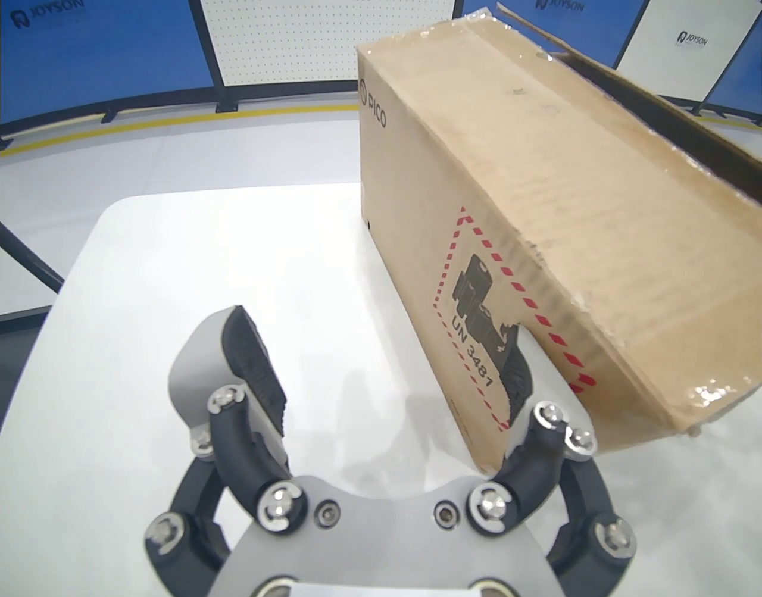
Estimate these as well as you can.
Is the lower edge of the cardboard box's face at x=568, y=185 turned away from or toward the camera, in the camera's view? Toward the camera
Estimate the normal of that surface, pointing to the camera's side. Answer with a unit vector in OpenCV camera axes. [-0.10, -0.50, -0.86]
